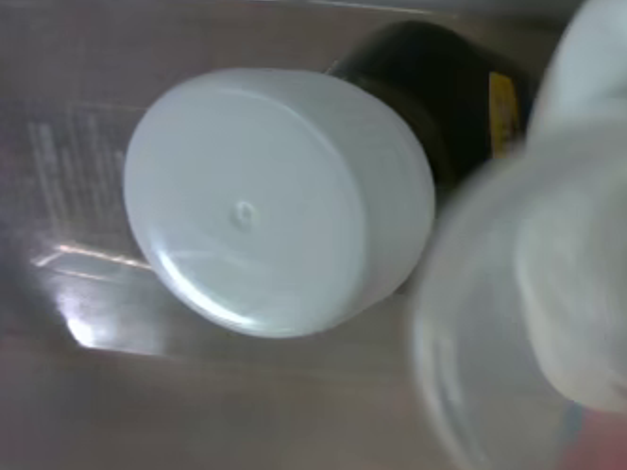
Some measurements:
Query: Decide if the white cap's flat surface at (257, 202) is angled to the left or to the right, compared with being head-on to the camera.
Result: Left.
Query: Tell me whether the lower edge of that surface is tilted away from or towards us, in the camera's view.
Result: Away.
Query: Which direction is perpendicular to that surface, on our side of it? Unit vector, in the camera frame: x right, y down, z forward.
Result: x=-0.43, y=0.19, z=-0.88
